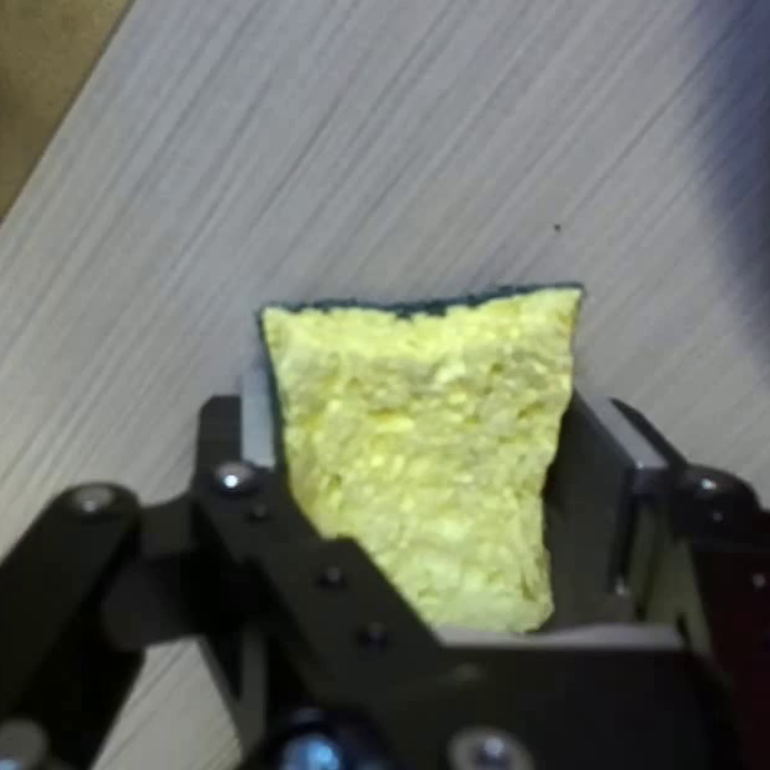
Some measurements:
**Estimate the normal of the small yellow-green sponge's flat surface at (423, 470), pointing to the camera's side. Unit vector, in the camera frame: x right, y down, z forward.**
[0.18, 0.21, -0.96]

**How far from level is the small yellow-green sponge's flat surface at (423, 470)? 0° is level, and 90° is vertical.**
16°.

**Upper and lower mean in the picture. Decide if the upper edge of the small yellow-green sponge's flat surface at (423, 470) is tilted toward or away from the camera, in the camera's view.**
Toward.

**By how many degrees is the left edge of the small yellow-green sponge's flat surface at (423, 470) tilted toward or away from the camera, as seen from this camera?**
13° toward.

